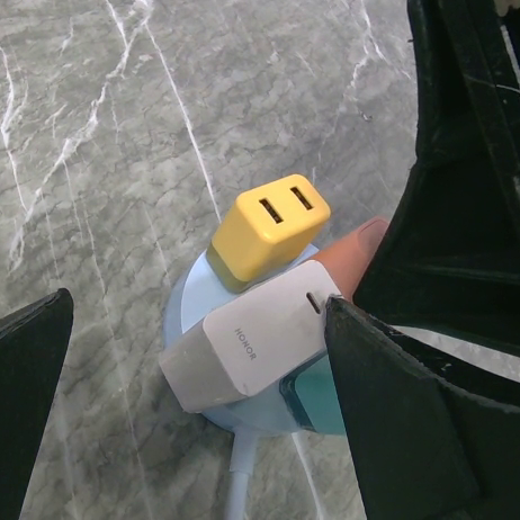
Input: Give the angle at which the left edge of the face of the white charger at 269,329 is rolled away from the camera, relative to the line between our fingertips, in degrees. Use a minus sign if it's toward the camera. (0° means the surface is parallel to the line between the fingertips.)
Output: -19
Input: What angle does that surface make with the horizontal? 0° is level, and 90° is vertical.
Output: 2 degrees
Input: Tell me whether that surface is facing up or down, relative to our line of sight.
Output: up
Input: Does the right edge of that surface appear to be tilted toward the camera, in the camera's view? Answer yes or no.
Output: no
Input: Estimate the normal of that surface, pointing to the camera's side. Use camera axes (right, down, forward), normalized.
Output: x=0.41, y=-0.39, z=-0.83
